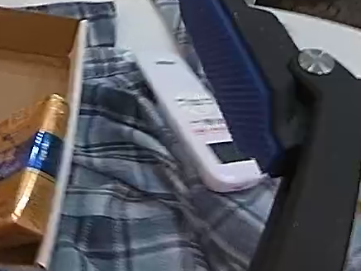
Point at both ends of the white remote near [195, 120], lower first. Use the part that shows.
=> [239, 194] and [150, 45]
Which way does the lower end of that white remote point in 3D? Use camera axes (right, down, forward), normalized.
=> (0.36, 0.67, -0.65)
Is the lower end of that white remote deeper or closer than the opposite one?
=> closer
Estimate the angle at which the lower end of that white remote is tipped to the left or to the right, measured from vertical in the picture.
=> to the right by 31°
